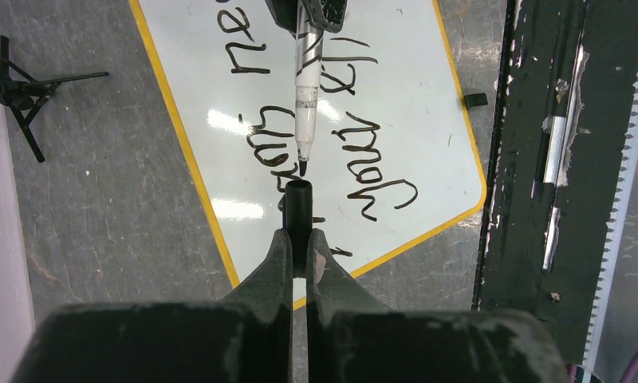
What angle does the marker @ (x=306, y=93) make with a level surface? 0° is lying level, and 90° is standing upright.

8°

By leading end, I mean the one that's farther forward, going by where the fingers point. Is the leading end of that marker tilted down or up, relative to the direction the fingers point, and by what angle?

up by 59°

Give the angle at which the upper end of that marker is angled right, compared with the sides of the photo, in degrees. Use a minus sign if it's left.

3

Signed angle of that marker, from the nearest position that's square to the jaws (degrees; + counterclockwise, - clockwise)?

-4

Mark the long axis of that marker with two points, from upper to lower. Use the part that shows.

(x=311, y=0) and (x=302, y=176)

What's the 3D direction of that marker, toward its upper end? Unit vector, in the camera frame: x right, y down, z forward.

[0.06, -0.94, -0.34]

